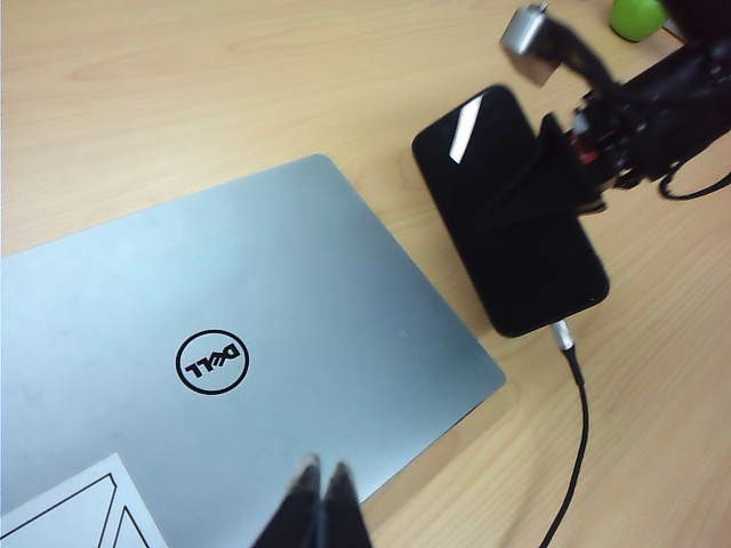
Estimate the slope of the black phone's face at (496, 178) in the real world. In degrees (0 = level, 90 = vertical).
58°

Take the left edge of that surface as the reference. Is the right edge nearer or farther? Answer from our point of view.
nearer

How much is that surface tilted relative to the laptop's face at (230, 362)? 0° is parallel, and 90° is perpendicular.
58°

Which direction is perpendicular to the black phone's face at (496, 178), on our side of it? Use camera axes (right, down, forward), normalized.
(-0.56, -0.06, -0.82)

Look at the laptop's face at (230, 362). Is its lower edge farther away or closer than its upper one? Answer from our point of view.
closer

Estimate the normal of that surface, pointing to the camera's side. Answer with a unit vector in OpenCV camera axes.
(0.30, -0.52, -0.80)

